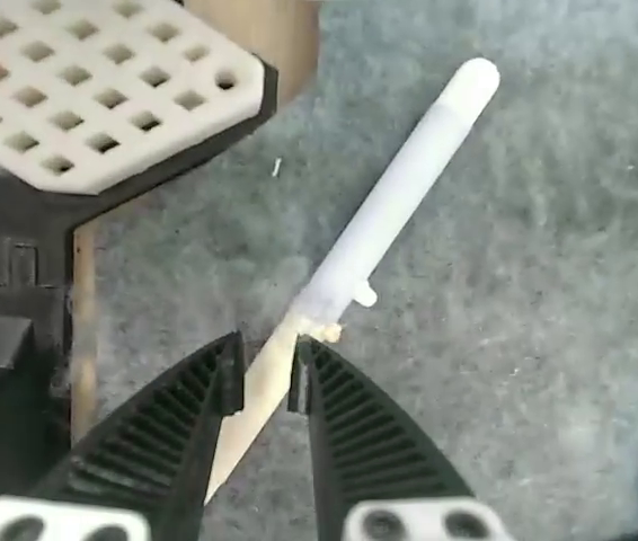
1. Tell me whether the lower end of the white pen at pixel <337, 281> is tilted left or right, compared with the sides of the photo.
Left.
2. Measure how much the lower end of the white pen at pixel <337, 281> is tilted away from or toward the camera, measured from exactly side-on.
Away by 2°.
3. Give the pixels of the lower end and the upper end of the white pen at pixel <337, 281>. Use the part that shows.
<191, 494> and <489, 61>
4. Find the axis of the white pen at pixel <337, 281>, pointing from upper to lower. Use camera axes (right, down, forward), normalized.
[-0.56, 0.83, 0.02]
